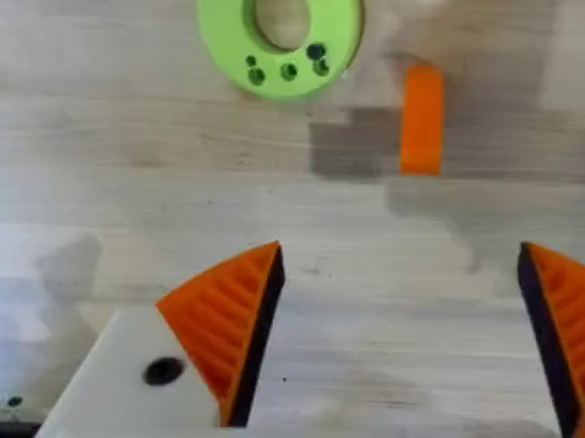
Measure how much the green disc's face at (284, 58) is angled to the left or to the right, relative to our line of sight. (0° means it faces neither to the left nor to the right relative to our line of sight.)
left by 15 degrees
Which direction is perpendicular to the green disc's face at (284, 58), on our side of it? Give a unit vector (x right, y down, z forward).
(-0.24, 0.40, -0.88)
